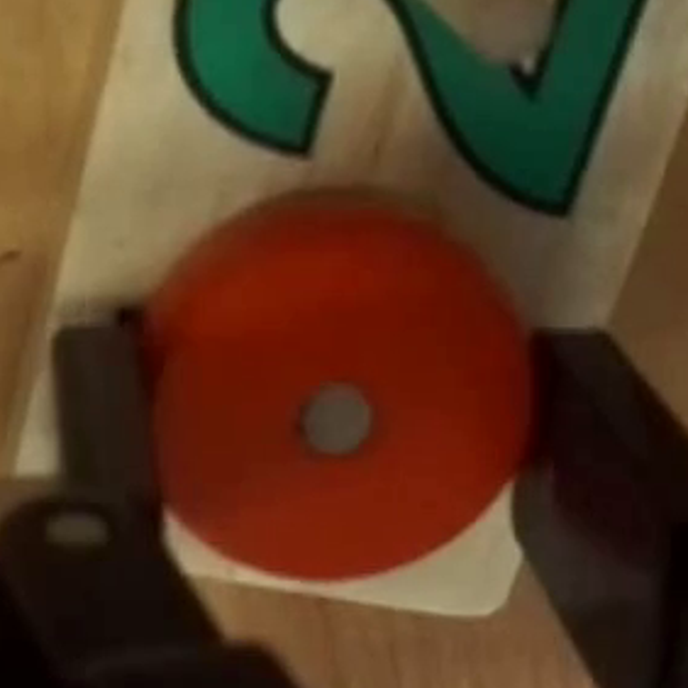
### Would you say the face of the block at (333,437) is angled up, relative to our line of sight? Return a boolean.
False

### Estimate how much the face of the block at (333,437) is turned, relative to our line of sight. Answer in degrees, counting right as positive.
9

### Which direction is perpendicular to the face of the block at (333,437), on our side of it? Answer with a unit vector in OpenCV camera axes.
x=0.16, y=0.22, z=-0.96

